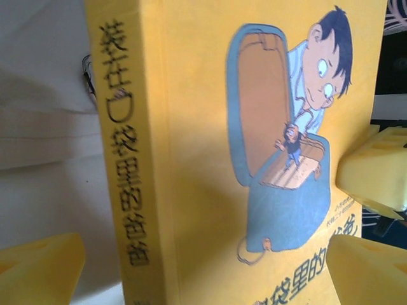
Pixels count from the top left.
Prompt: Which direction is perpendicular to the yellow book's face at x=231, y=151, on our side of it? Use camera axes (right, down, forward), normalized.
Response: x=0.61, y=0.12, z=-0.78

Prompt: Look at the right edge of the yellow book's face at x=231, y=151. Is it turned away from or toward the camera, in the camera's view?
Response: away

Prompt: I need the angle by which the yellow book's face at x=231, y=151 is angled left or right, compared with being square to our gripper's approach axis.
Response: 39° right

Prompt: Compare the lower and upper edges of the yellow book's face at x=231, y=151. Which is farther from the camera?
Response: lower

